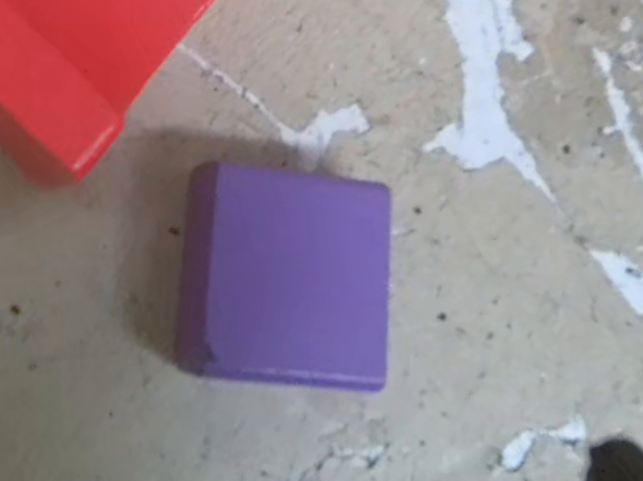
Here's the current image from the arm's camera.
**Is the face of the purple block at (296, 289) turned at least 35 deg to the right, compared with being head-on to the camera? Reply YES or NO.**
NO

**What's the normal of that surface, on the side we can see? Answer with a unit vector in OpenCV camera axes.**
[0.40, -0.02, -0.91]

